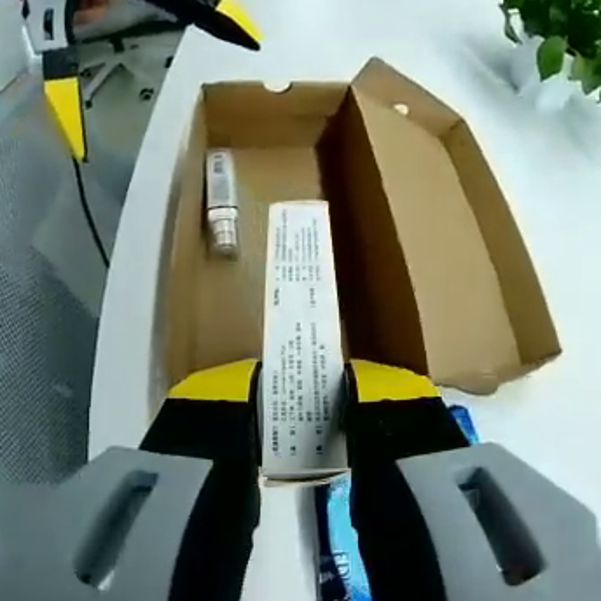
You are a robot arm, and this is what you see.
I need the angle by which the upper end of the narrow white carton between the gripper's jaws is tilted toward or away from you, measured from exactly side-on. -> 26 degrees away
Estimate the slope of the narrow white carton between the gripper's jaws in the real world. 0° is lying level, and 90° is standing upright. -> 6 degrees
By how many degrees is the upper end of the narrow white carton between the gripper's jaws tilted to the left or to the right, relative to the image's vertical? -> 1 degree right
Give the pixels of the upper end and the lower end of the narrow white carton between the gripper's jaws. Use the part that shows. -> x=302, y=201 and x=299, y=480
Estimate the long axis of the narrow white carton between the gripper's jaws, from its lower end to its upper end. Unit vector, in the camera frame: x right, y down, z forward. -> [0.01, -0.87, 0.49]
